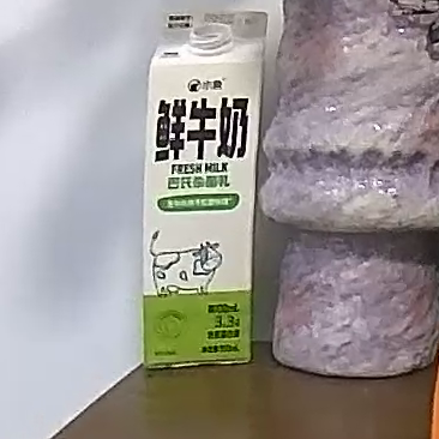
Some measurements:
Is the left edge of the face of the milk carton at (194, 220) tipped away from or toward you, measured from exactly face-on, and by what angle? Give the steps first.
Normal (right, down, forward): (-0.06, 0.09, -0.99)
Result: Away from me by 5°
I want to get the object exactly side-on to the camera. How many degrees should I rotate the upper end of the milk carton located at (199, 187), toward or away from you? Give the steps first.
Ends: upper (206, 12); lower (203, 364)
Axis, lower to upper (right, down, forward): (-0.04, -1.00, -0.08)
Result: Turn it away from me by 3°
